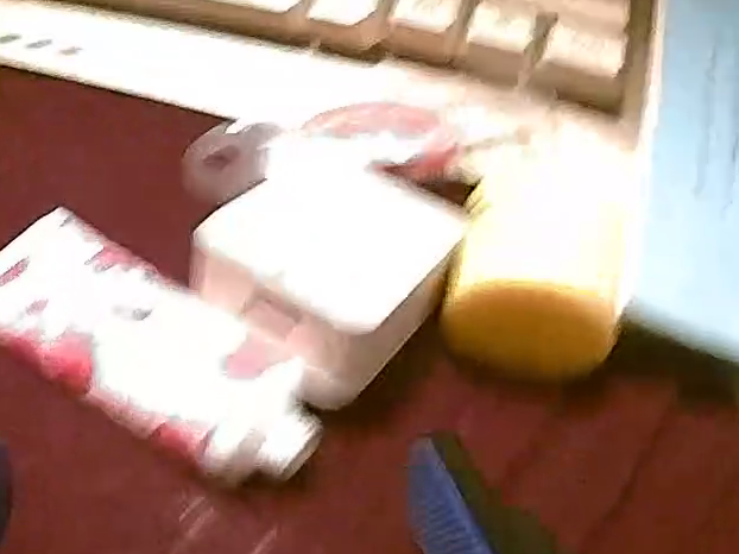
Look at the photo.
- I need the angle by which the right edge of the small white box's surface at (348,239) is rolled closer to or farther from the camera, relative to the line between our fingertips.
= farther from the camera by 5°
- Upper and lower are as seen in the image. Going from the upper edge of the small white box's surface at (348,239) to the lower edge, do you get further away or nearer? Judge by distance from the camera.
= nearer
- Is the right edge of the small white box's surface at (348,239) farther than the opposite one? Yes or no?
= yes
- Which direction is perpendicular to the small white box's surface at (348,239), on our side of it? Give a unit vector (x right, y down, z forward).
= (0.22, -0.79, -0.58)
